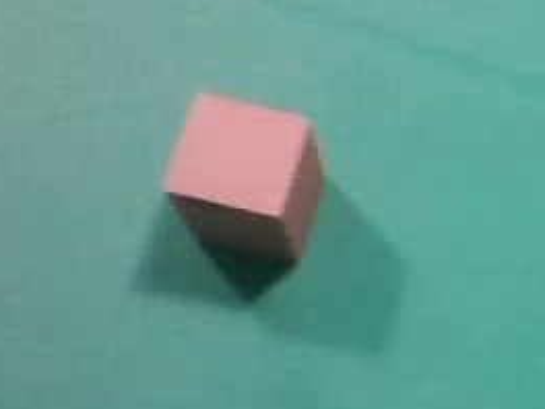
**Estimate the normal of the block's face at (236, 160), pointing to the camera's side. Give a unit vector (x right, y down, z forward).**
x=-0.13, y=-0.48, z=-0.87

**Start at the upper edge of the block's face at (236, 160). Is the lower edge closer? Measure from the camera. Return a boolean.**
true

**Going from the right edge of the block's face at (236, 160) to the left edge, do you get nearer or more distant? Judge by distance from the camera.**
more distant

